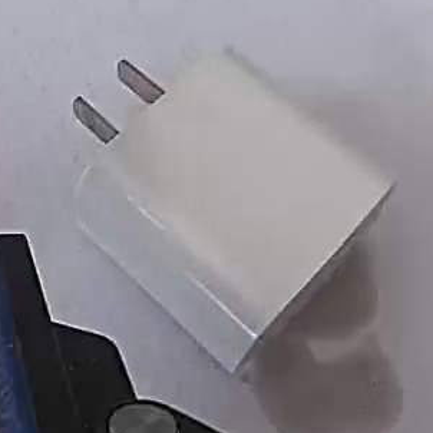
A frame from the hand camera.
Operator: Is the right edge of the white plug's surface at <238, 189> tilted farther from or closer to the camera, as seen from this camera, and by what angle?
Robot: 8 deg farther from the camera
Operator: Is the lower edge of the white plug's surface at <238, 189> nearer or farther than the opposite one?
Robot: Nearer
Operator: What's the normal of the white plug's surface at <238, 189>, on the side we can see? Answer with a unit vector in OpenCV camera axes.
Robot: [0.10, -0.40, -0.91]
